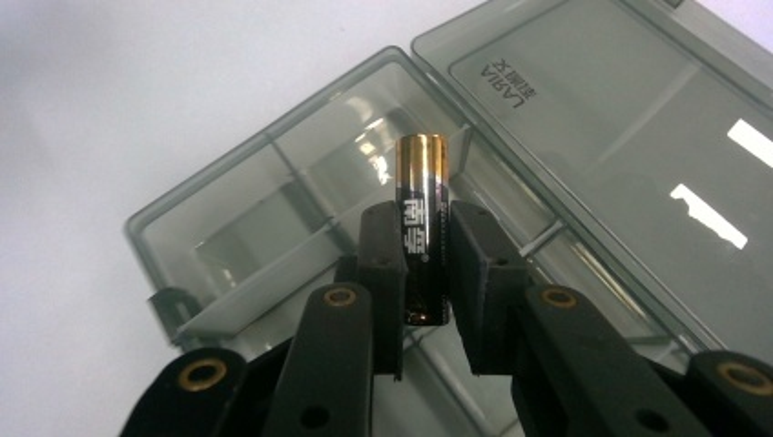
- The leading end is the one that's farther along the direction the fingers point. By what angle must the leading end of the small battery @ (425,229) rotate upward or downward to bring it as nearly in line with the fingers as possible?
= Turn it 63° downward
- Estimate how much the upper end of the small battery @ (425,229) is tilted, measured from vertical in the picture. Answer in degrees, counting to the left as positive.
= 1
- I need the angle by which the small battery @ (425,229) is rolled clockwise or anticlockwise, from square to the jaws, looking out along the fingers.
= 0°
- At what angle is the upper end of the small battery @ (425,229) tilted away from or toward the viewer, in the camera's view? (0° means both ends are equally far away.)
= 7° away from the viewer
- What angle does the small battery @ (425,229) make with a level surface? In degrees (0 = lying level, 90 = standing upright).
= 9°
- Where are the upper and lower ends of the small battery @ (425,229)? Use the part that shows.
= (424,134) and (427,325)
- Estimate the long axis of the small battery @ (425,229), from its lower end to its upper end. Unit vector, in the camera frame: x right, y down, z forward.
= [0.00, -0.99, 0.15]
